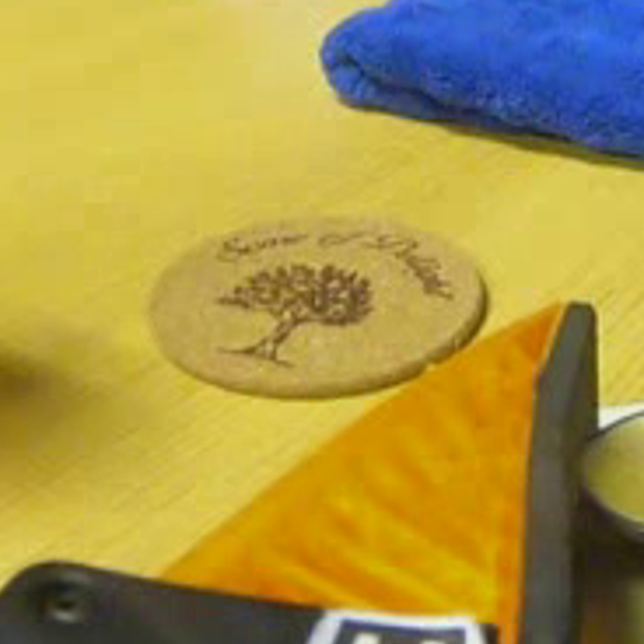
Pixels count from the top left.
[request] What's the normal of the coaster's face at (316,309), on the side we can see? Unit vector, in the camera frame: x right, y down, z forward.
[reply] (-0.13, -0.79, -0.60)
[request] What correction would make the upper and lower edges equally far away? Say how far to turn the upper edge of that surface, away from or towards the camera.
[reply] turn it towards the camera by 54 degrees
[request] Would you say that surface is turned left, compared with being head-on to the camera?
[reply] yes
